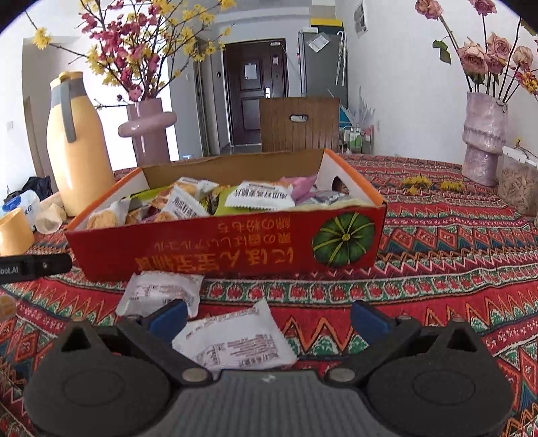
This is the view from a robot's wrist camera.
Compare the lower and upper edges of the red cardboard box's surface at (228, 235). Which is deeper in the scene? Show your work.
Normal (right, down, forward): x=0.04, y=0.52, z=-0.85
Result: The lower edge.
